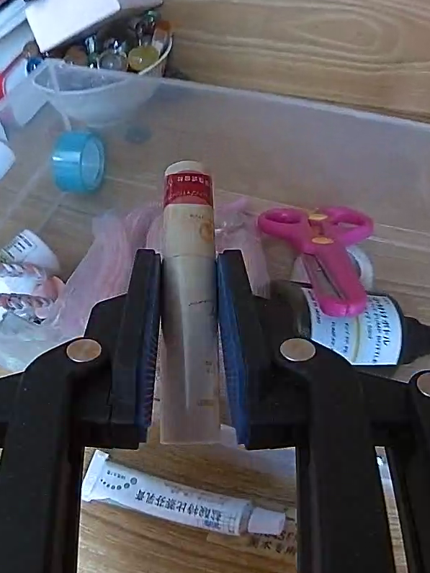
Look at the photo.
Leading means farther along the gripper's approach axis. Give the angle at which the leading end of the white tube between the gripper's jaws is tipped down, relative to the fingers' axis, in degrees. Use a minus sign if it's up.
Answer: -44
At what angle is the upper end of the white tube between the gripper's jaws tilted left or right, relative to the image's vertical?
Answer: 0 degrees
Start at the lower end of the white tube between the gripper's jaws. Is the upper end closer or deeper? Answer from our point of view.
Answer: deeper
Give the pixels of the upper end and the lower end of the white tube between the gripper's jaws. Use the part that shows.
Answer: (189, 162) and (190, 443)
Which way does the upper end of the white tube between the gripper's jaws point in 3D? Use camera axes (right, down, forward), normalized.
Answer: [-0.03, -0.97, 0.24]
